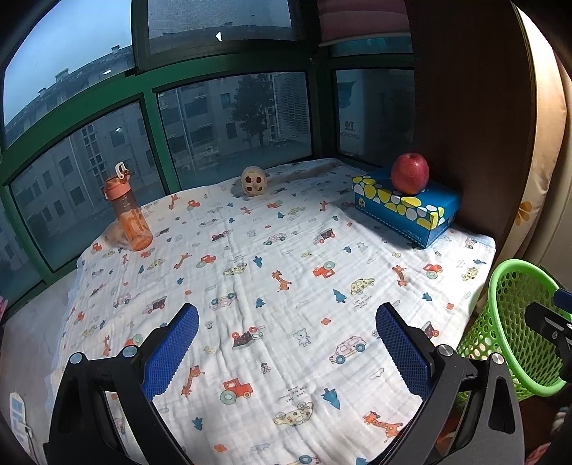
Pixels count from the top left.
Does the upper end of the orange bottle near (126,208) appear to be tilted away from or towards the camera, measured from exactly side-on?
towards
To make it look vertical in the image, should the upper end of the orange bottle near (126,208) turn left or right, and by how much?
turn it right by 23°
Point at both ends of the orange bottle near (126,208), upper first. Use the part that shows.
(111,166) and (145,248)
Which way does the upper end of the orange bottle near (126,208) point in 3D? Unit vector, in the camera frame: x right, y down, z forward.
x=-0.08, y=-0.81, z=-0.58
